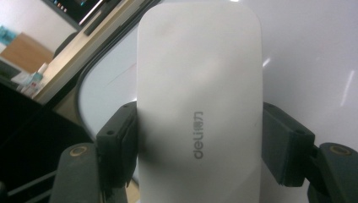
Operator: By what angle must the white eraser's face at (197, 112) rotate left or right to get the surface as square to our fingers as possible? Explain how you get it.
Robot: Normal (right, down, forward): (-0.02, -0.02, -1.00)
Fingers: (0.00, -0.30, 0.95)
Result: turn it right by 1°
